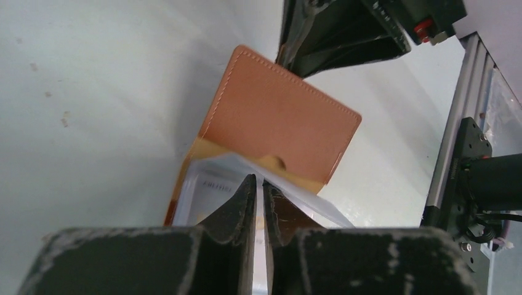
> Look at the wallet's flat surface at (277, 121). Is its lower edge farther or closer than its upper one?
Farther
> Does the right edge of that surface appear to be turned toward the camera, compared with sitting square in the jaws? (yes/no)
No
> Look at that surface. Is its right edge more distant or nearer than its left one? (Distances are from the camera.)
More distant
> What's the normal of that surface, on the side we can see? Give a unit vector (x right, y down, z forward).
x=0.29, y=0.28, z=-0.91
